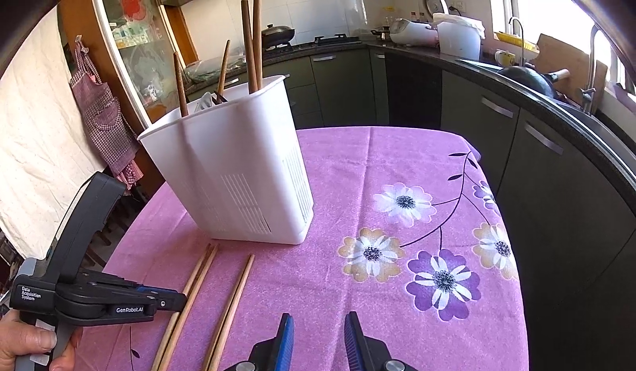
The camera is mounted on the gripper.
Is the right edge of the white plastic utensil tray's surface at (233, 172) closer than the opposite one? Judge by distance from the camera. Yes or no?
Yes.

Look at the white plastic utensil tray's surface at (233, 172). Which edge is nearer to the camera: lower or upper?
Upper.

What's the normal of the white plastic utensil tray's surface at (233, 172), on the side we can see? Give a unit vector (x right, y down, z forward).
x=-0.23, y=0.64, z=-0.74

